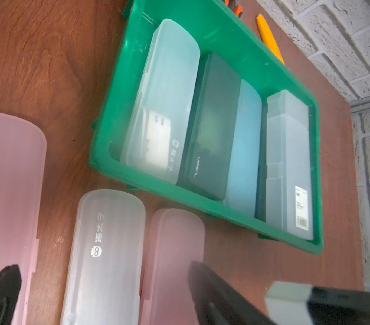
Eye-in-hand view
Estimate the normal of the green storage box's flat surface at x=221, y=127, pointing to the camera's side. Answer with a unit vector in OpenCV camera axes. [0.71, -0.14, -0.69]
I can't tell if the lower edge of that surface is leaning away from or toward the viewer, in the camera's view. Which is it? Toward.
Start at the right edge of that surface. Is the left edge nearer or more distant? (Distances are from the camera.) Nearer.
